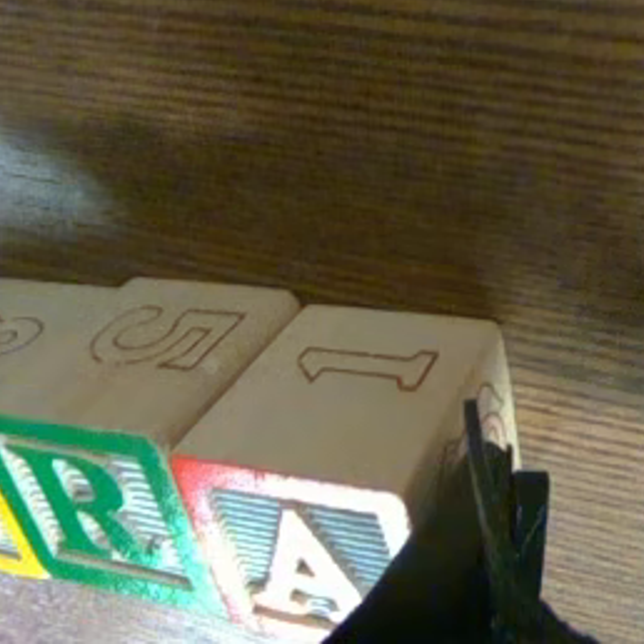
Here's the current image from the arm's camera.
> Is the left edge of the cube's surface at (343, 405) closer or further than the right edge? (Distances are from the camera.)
Further
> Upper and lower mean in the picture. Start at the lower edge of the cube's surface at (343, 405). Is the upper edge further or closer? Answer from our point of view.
Further
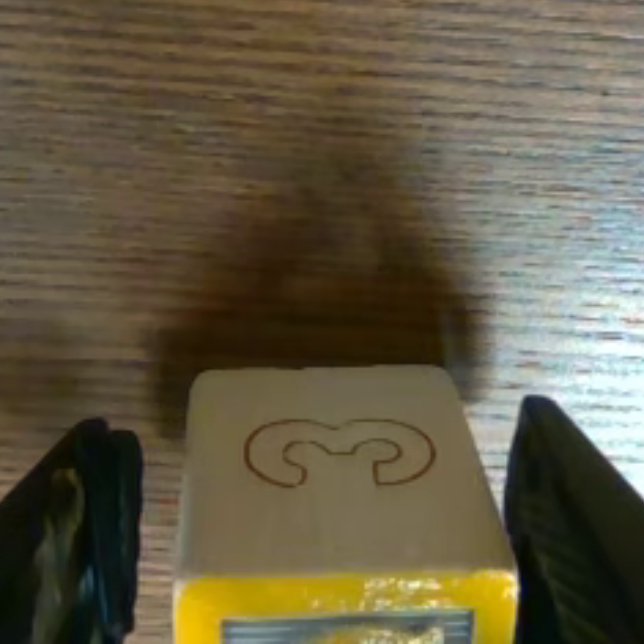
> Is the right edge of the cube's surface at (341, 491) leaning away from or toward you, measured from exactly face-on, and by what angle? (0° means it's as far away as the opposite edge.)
3° away
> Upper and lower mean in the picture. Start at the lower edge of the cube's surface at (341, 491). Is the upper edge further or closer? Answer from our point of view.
Further
